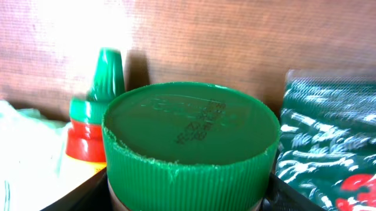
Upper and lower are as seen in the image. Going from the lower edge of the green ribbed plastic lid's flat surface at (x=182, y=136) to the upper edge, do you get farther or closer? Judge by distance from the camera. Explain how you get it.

Normal (right, down, forward): (0.07, -0.87, -0.49)
Result: farther

